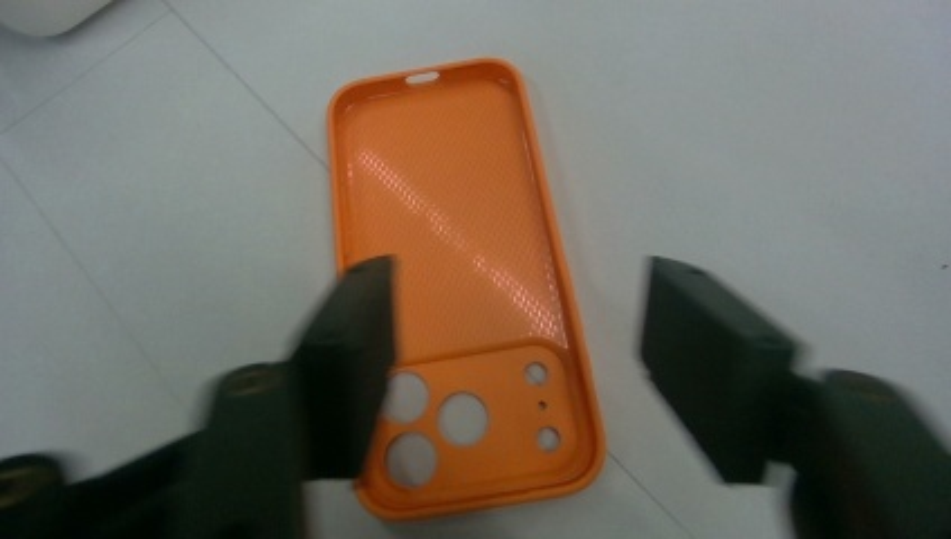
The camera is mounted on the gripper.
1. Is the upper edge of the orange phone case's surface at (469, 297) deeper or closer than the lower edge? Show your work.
Normal (right, down, forward): (-0.06, -0.29, -0.96)
Result: Deeper
